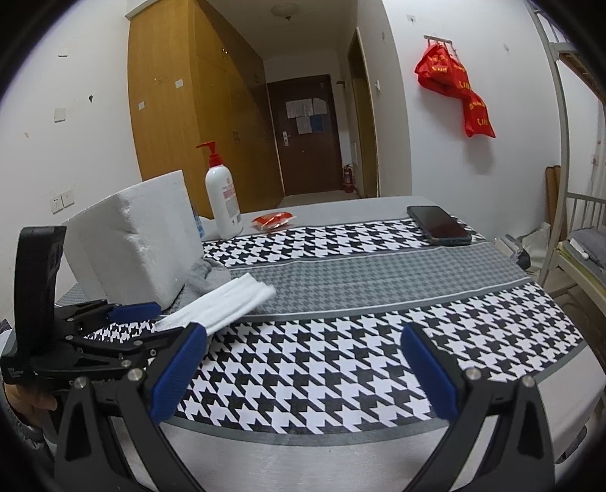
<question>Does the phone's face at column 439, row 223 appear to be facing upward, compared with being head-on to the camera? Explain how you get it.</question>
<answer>Normal (right, down, forward): x=-0.15, y=-0.89, z=-0.43
Result: yes</answer>
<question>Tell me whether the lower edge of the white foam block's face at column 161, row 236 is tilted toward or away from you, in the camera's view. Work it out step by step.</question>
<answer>Normal (right, down, forward): x=0.99, y=-0.14, z=-0.06
Result: toward</answer>
